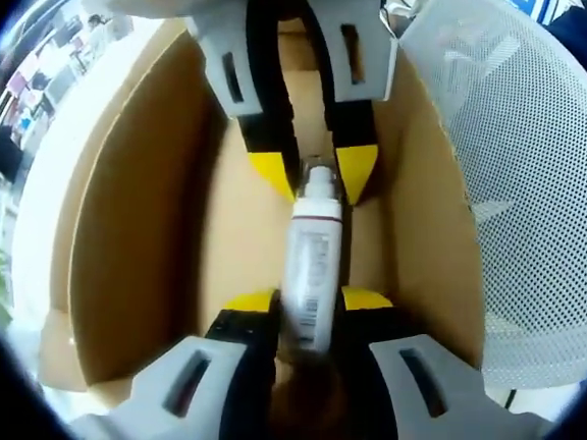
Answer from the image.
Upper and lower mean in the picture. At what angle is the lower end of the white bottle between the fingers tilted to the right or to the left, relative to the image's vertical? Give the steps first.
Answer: Ends: lower (x=305, y=360); upper (x=319, y=166)
Result: To the left by 4 deg.
